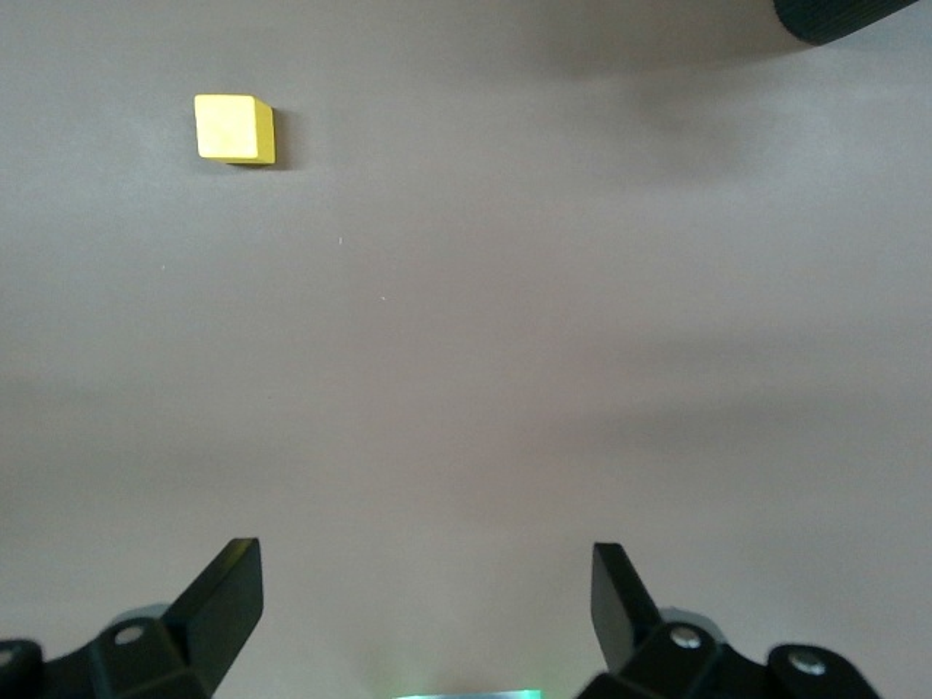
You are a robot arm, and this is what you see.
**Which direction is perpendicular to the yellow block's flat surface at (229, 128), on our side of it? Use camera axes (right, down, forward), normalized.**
[0.09, 0.27, -0.96]

